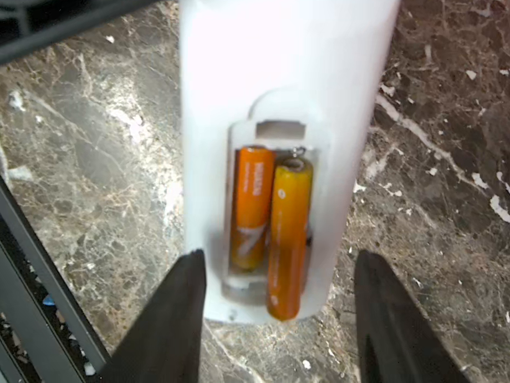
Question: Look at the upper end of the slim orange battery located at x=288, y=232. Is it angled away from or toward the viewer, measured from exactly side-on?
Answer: Toward the viewer.

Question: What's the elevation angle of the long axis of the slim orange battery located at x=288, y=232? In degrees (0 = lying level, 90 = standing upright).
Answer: 17 degrees.

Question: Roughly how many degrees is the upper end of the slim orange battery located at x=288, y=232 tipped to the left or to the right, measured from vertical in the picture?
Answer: To the right by 4 degrees.

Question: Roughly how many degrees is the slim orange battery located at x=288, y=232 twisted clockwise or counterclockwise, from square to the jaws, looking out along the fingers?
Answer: Clockwise by 3 degrees.

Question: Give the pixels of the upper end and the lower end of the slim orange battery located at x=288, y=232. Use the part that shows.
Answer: x=294, y=157 and x=282, y=320

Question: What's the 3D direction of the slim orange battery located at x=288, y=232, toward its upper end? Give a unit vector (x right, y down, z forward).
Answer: [0.03, -0.82, -0.58]

